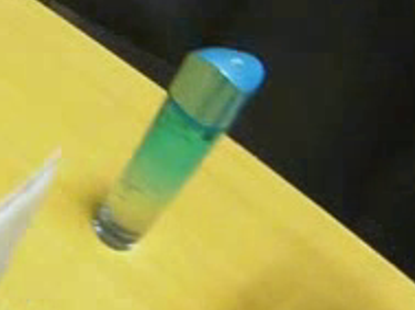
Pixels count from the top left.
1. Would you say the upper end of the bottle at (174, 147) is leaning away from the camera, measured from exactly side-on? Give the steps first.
Ends: upper (238, 48); lower (103, 241)
Axis, lower to upper (right, down, forward): x=0.50, y=-0.75, z=-0.43
Result: No.
